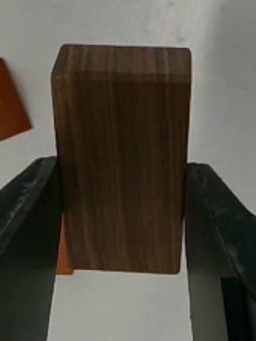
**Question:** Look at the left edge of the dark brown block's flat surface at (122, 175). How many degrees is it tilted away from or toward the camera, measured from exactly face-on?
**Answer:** 7° away

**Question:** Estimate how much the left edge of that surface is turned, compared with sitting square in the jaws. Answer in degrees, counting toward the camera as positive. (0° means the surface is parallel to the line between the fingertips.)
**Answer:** -4

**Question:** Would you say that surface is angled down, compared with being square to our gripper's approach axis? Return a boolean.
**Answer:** false

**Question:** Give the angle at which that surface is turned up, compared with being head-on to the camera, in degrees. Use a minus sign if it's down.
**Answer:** -38

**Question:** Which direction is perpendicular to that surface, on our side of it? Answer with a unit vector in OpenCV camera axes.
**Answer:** x=-0.09, y=0.61, z=-0.79

